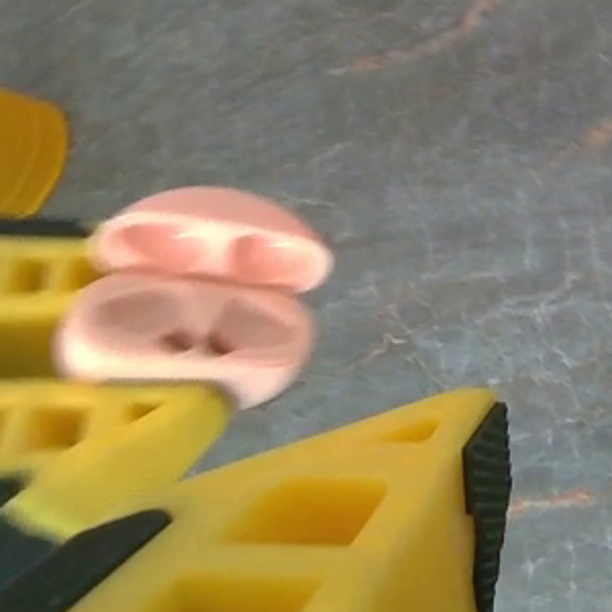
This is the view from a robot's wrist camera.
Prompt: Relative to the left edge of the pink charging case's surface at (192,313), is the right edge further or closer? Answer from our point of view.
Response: Further.

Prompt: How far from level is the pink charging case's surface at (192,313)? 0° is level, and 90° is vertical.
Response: 61°.

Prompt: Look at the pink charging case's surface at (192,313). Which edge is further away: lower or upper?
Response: The upper edge.

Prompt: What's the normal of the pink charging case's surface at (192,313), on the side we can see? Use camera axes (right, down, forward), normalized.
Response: x=0.27, y=-0.46, z=-0.85

